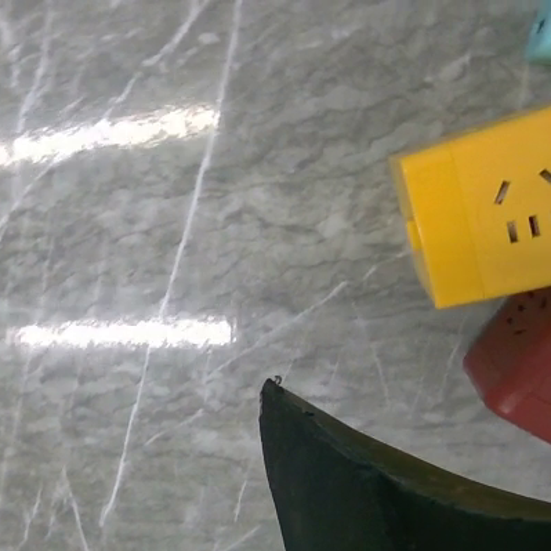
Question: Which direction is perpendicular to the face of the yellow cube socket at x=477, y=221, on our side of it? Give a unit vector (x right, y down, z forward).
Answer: [-0.11, 0.21, -0.97]

